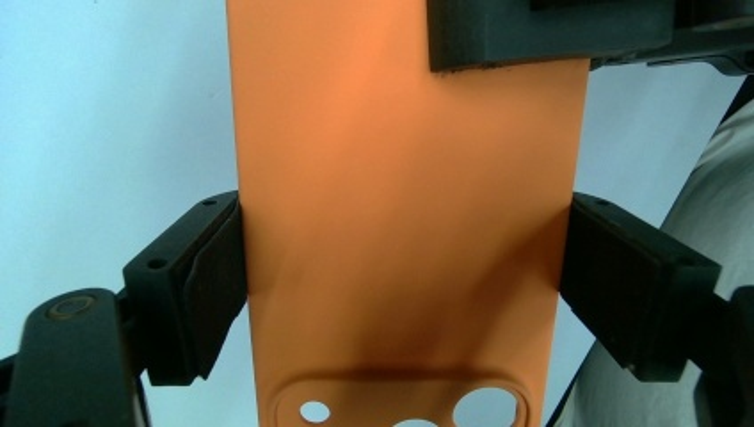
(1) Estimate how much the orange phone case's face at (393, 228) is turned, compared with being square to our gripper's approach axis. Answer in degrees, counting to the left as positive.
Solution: -1
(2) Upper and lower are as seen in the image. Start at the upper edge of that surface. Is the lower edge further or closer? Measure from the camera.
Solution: Further.
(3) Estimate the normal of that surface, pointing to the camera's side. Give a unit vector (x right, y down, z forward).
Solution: (0.01, 0.24, -0.97)
